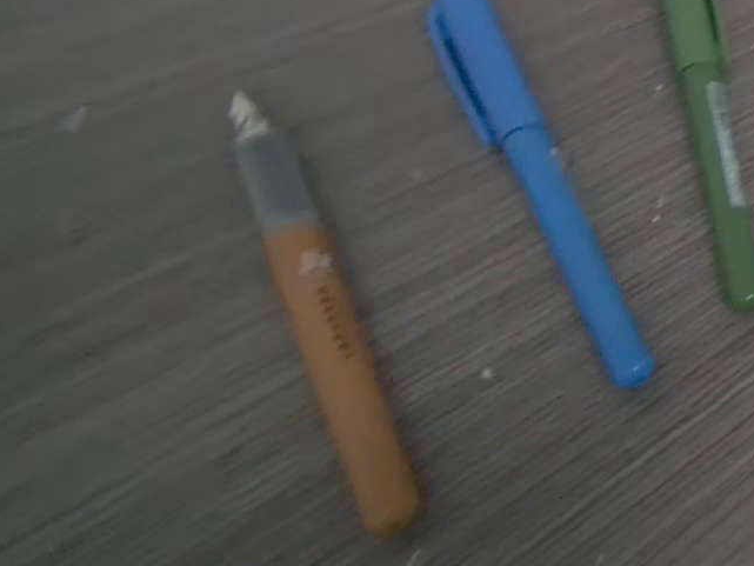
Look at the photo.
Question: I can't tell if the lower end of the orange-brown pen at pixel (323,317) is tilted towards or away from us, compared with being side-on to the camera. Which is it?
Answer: towards

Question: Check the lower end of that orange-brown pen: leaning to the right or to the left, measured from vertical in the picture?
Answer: right

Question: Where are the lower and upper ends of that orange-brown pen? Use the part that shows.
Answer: (398,533) and (243,90)

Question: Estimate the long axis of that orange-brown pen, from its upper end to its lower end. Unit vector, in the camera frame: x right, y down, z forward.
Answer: (0.27, 0.82, -0.50)

